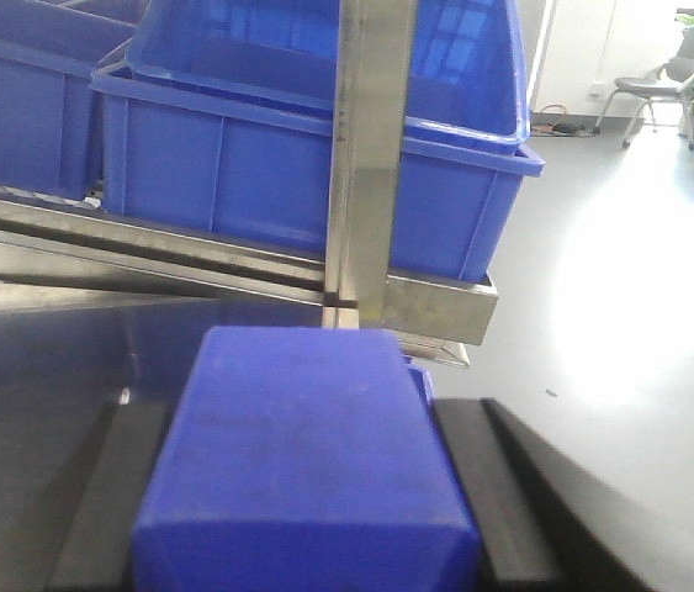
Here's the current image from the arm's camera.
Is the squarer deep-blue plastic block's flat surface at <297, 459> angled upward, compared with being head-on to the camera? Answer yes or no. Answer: Yes.
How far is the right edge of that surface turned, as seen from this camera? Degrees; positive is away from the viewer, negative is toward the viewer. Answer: 0
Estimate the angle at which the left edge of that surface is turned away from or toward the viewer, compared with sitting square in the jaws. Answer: Away by 1°.
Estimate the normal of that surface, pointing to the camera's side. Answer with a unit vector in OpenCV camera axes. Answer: [0.03, -0.95, -0.31]
